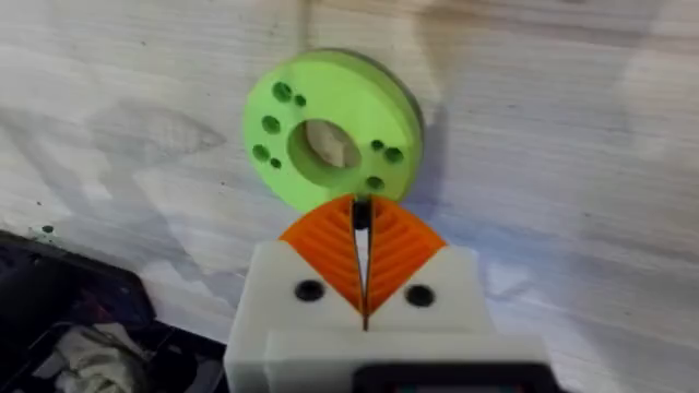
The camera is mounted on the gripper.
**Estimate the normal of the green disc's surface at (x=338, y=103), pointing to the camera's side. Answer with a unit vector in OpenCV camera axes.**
(-0.31, 0.57, -0.77)

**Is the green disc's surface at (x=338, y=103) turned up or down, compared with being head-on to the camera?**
down

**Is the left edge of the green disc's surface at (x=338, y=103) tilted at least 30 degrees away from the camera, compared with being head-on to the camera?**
no

